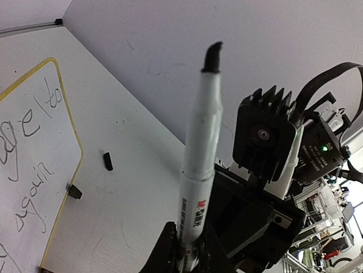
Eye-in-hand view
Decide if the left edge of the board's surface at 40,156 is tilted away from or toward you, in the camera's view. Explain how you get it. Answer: Normal (right, down, forward): [1.00, 0.04, 0.00]
Result: toward
